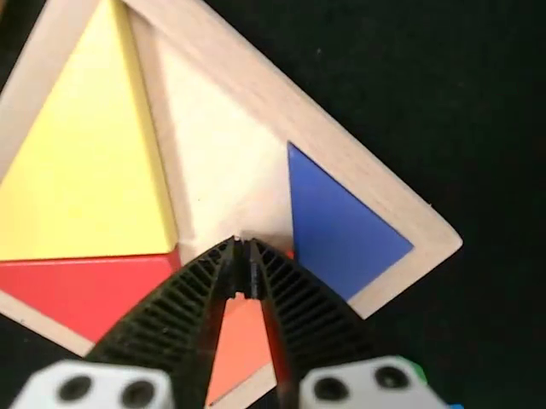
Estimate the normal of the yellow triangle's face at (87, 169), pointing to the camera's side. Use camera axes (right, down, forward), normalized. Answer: [-0.03, 0.47, -0.88]
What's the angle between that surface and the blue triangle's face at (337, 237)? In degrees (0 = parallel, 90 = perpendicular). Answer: 3 deg
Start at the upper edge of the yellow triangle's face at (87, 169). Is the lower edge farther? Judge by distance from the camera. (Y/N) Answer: Y
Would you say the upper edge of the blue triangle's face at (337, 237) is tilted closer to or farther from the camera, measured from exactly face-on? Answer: closer
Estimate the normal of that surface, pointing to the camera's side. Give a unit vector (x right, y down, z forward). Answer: [-0.07, 0.48, -0.88]
